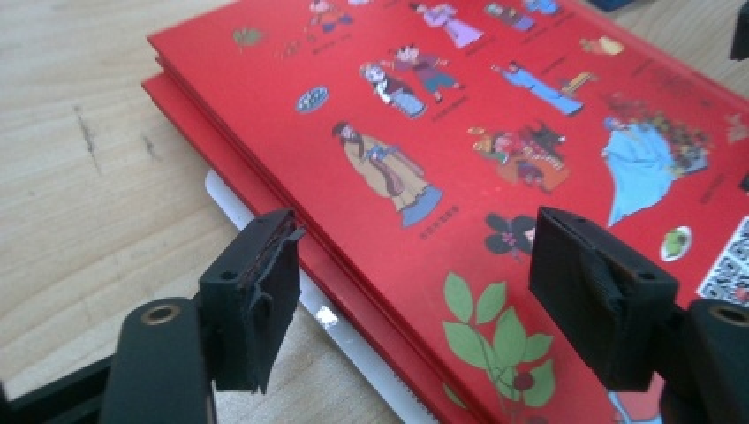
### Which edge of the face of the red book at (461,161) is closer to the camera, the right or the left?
the left edge

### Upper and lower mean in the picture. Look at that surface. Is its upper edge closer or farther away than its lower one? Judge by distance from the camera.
farther away

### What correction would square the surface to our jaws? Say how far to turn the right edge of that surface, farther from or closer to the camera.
turn it 5° closer to the camera

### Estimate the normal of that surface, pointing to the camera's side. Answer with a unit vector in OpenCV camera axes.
[0.08, -0.49, -0.87]

